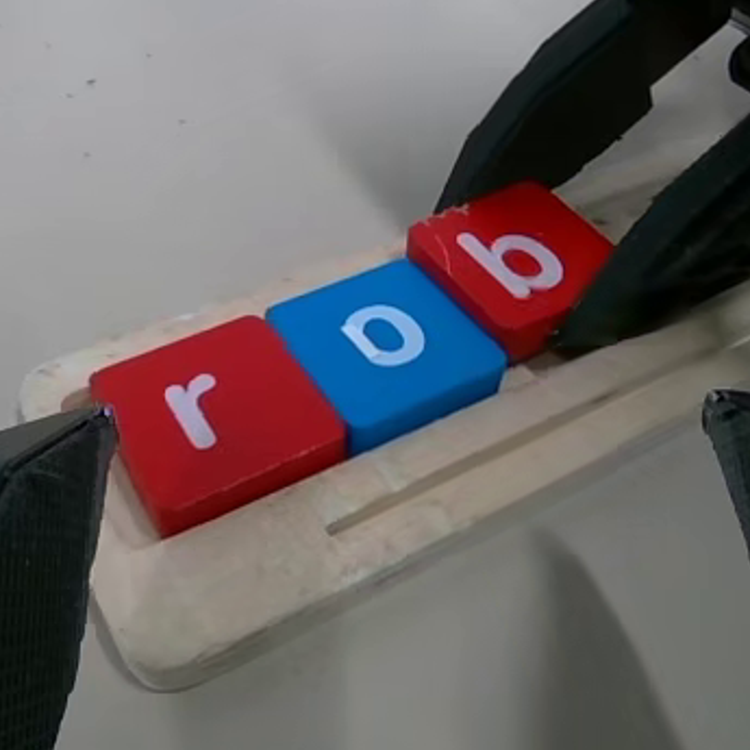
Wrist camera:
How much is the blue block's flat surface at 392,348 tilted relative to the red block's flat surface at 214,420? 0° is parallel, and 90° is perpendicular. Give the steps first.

Normal (right, down, forward): (0.06, -0.67, -0.74)
Other normal: (0.06, -0.66, -0.75)
Result: 1°

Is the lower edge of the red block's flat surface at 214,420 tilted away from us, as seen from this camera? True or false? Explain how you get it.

Normal (right, down, forward): (0.06, -0.66, -0.75)
Result: False

